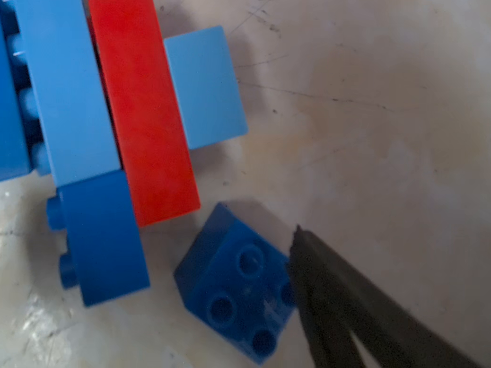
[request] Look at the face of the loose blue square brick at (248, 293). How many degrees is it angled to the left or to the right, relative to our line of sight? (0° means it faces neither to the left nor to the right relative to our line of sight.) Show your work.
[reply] Normal (right, down, forward): (0.35, 0.12, -0.93)
Result: 21 degrees right
